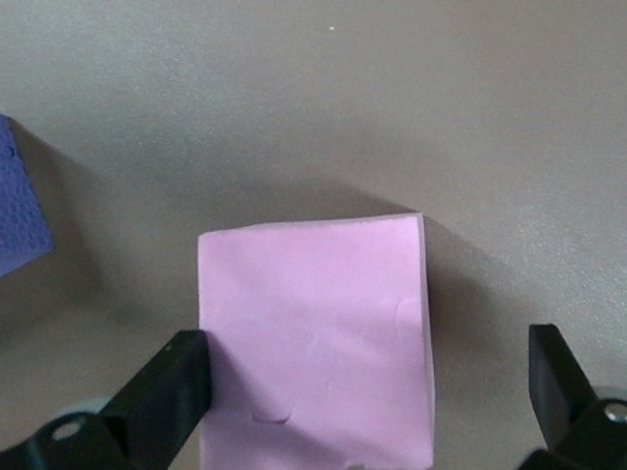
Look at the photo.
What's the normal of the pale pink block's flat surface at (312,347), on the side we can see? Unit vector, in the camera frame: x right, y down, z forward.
x=-0.26, y=0.04, z=-0.96
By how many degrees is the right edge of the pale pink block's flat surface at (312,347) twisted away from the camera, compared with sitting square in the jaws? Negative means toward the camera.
-6
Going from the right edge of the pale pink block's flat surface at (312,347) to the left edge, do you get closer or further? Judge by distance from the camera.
Further
